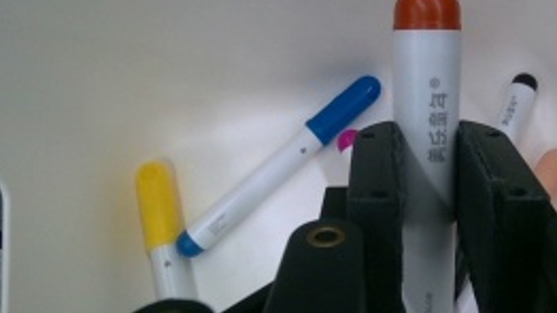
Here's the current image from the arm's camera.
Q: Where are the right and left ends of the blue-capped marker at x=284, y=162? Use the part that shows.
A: x=377, y=79 and x=181, y=254
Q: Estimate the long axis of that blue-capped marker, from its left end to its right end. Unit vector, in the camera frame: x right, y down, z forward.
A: x=0.74, y=-0.67, z=-0.10
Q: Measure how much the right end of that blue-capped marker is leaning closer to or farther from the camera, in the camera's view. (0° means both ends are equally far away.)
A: closer to the camera by 6 degrees
